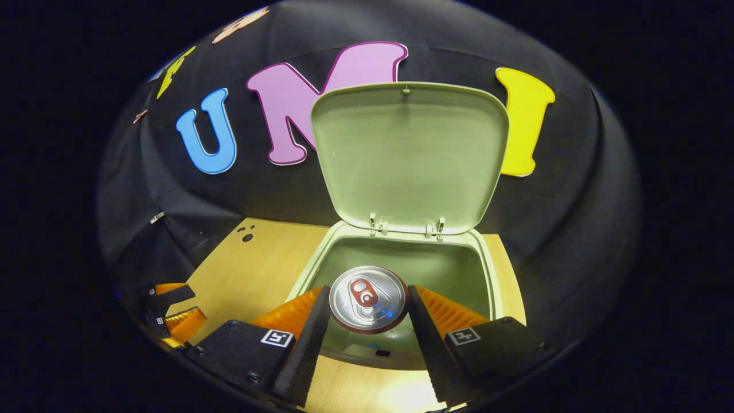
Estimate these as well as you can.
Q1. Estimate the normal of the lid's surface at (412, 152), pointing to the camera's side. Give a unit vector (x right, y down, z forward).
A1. x=-0.26, y=0.63, z=-0.73

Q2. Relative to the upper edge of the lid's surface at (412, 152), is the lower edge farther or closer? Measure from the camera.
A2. Farther

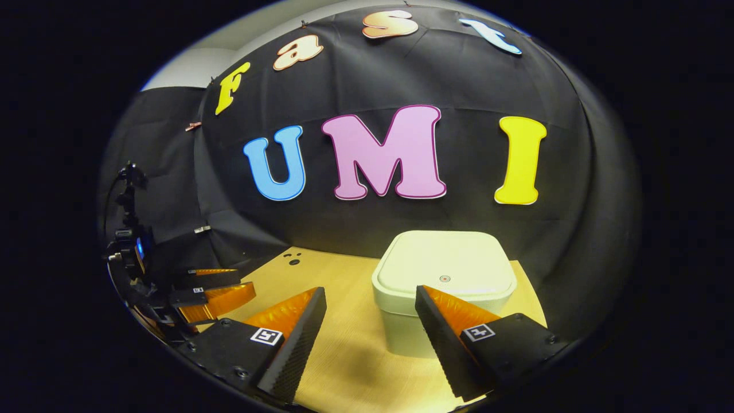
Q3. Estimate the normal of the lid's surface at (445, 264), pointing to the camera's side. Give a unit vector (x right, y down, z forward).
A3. x=-0.13, y=-0.95, z=-0.28

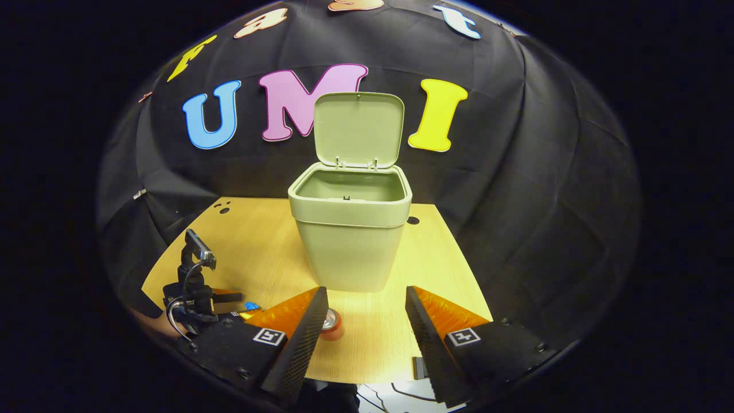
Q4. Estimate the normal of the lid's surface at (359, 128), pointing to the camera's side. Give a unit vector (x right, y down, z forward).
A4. x=-0.06, y=0.60, z=-0.80

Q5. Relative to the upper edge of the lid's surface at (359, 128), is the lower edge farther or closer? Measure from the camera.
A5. Farther

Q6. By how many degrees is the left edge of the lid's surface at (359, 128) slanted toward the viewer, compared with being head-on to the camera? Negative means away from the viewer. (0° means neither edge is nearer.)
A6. -6

